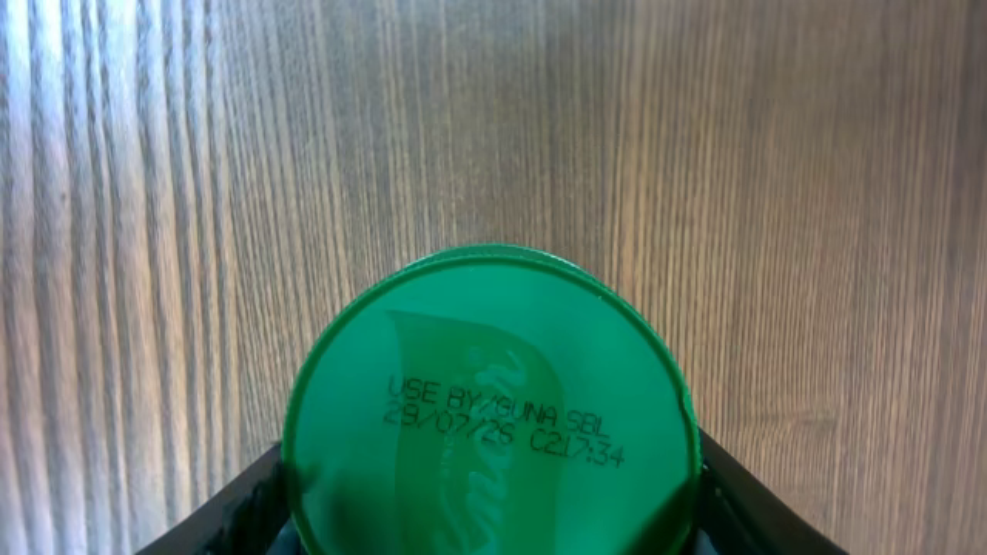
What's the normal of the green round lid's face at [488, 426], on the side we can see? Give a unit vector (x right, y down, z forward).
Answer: [0.01, 0.11, -0.99]
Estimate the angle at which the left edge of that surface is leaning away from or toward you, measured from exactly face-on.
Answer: 0°
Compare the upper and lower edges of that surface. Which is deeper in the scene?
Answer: lower
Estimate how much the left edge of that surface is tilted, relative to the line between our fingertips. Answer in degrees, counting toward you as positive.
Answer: 0
